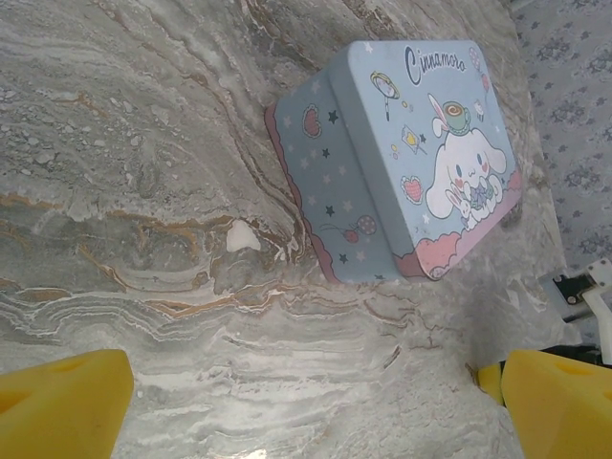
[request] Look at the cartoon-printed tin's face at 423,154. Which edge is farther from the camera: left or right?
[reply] The right edge.
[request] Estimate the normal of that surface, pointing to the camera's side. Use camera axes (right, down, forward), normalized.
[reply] [0.65, -0.16, -0.74]
